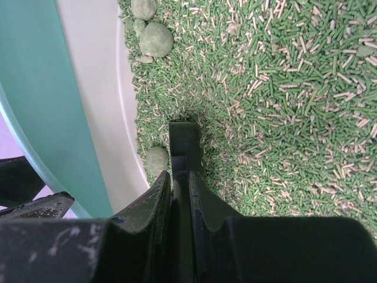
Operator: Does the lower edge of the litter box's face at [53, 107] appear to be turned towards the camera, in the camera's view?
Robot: yes
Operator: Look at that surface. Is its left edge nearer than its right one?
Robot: yes
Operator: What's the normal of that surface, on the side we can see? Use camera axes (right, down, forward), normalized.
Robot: [0.90, -0.08, -0.43]
